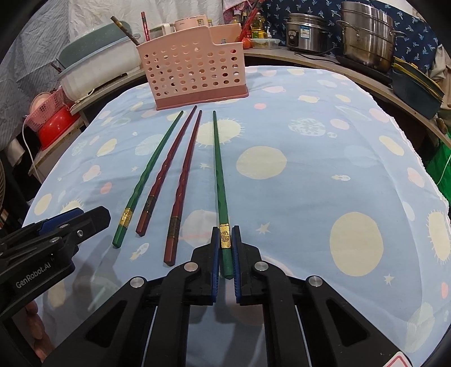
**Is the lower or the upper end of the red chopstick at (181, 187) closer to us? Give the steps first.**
Ends: upper (201, 110); lower (168, 265)
Axis, lower to upper (right, down, forward): [0.00, -0.74, 0.67]
Result: The lower end.

